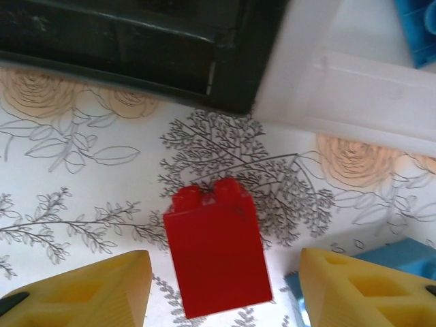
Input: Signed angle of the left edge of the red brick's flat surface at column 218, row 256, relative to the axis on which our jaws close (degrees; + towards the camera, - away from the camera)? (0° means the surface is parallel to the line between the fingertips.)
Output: 2
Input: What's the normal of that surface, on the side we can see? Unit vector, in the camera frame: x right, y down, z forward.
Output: [0.01, 0.04, -1.00]
